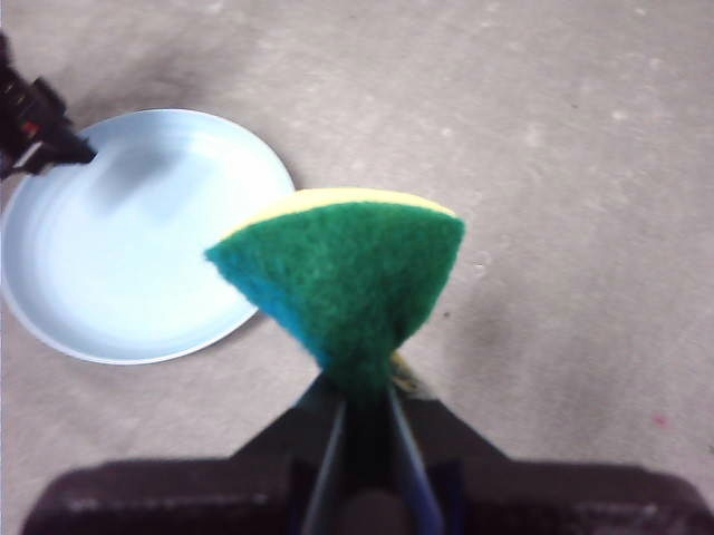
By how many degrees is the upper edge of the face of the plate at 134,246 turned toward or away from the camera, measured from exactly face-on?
away from the camera by 28°
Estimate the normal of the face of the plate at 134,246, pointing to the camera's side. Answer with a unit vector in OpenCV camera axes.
x=0.06, y=-0.41, z=-0.91
